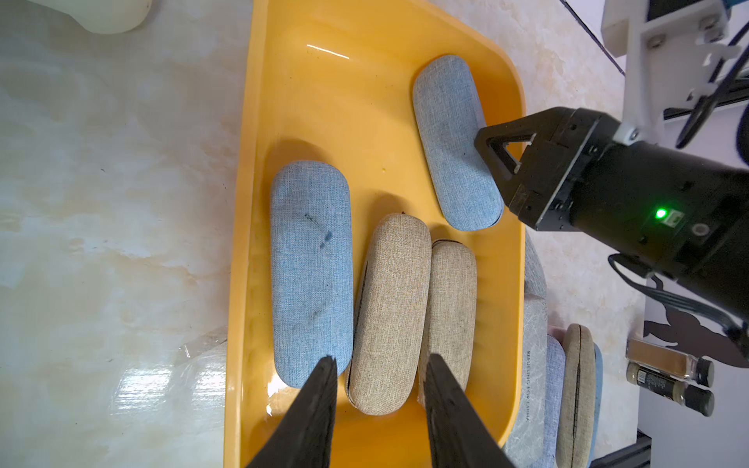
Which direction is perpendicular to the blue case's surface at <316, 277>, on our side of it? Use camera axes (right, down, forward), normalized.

(0.26, 0.01, -0.97)

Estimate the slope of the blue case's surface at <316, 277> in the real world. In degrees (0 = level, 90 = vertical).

13 degrees

